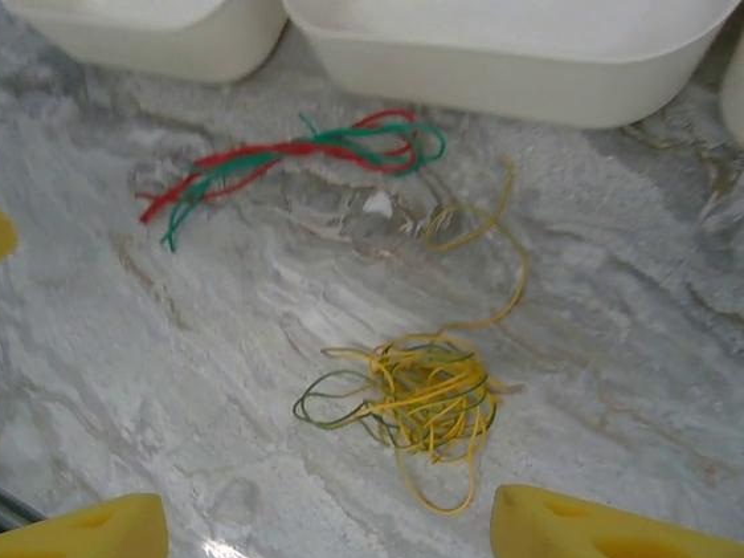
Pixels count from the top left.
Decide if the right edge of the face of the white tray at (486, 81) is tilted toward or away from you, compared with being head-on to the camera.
toward
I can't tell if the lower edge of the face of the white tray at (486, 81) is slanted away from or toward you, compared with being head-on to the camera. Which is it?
away
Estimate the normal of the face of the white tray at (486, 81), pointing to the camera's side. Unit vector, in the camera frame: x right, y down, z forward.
[-0.32, 0.94, -0.14]
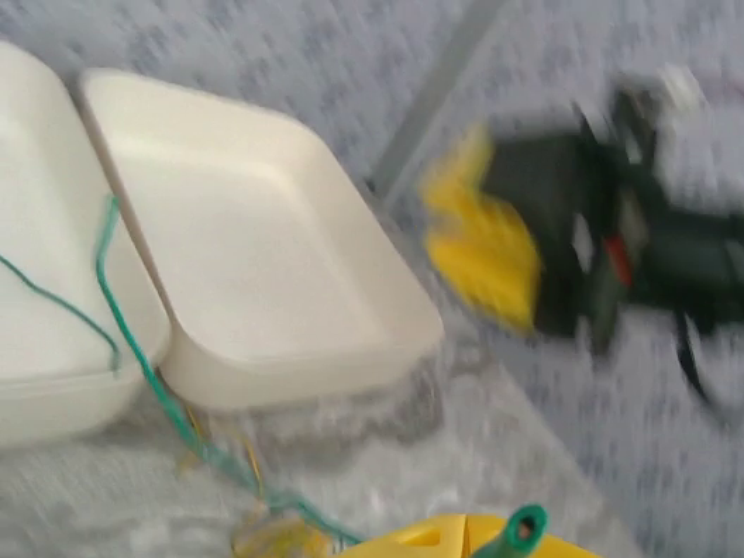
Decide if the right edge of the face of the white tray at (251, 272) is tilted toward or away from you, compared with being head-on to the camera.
away
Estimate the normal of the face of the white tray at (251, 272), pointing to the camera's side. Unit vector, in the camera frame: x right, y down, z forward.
[0.47, -0.70, -0.54]
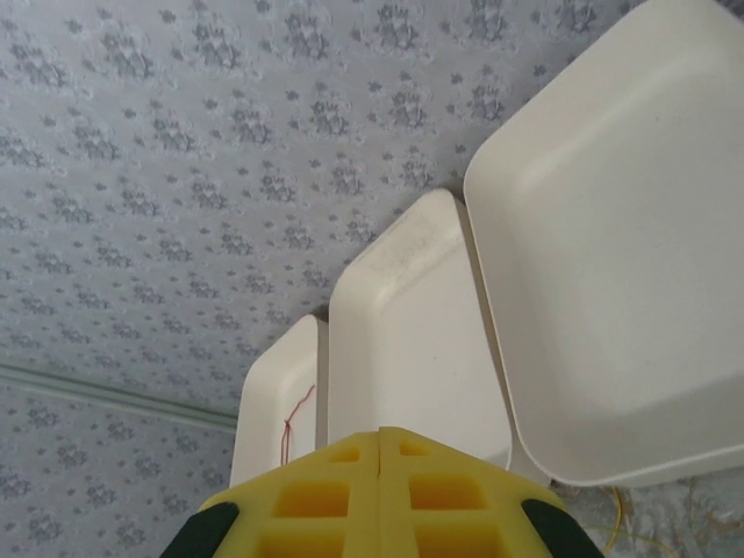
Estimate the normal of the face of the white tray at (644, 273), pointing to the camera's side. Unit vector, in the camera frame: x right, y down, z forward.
[-0.79, -0.36, -0.50]
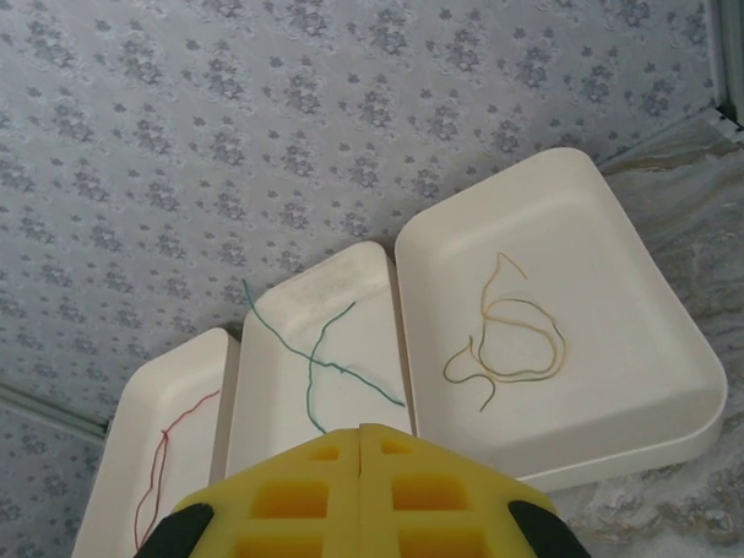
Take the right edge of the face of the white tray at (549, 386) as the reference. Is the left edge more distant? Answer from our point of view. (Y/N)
Y
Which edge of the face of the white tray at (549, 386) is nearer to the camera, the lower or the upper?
lower
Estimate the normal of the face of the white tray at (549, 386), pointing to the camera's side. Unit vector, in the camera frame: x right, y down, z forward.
[-0.53, -0.54, -0.65]
